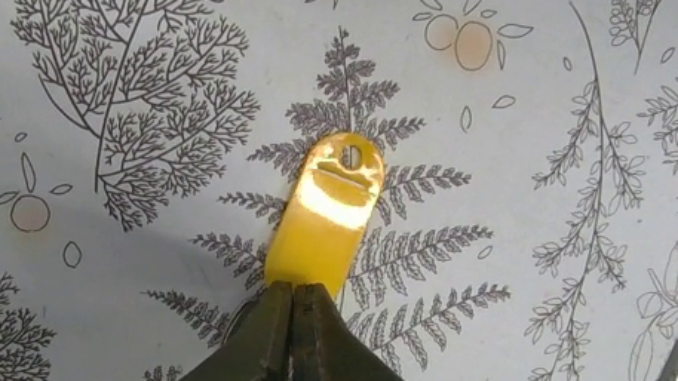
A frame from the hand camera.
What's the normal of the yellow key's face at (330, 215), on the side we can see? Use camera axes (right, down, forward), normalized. [0.22, 0.06, -0.97]
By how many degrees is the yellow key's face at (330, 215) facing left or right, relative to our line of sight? 12 deg right
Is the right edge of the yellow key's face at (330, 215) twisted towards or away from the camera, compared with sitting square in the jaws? away from the camera
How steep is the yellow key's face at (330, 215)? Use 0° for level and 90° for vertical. 5 deg
